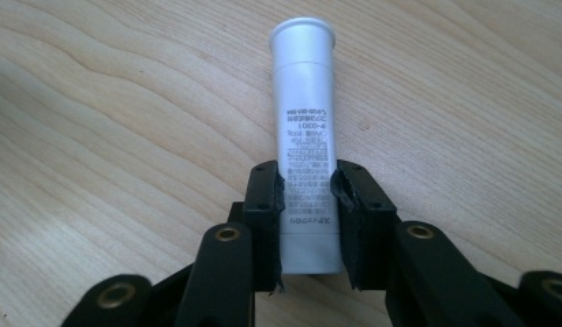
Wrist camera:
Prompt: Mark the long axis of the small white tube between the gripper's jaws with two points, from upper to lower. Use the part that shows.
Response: 299,17 and 310,273

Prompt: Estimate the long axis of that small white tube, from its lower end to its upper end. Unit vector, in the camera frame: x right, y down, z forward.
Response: (-0.02, -0.97, 0.23)

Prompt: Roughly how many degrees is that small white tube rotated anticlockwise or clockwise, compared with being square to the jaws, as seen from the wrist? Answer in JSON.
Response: {"direction": "anticlockwise", "degrees": 2}

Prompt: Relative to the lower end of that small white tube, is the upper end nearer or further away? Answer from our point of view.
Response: Further away.

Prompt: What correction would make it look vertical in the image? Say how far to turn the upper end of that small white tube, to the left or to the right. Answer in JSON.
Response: {"turn": "right", "degrees": 2}

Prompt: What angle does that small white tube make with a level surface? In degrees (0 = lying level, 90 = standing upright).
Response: 4 deg.

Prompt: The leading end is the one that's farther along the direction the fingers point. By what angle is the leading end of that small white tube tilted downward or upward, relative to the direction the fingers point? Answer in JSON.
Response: {"direction": "up", "degrees": 59}

